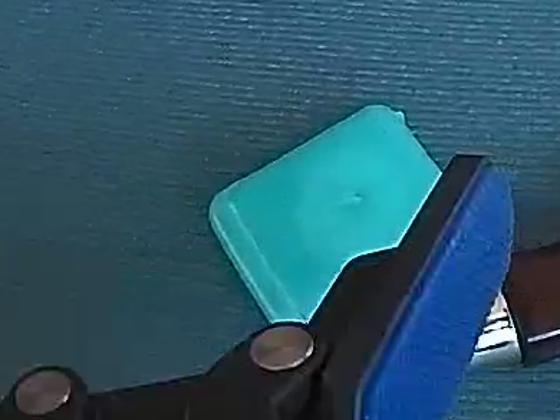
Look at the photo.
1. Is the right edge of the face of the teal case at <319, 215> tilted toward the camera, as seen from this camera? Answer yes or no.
Yes.
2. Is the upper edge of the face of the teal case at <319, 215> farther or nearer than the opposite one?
Farther.
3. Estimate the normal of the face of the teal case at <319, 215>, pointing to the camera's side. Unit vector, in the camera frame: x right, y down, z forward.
[-0.18, -0.44, -0.88]
